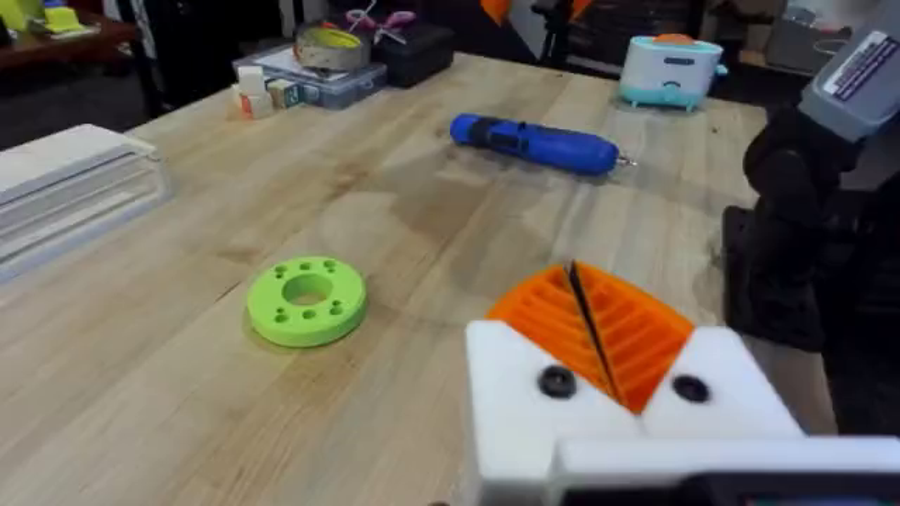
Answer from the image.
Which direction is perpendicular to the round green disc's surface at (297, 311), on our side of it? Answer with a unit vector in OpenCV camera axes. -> [0.07, -0.78, -0.62]
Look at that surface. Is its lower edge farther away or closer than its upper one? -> closer
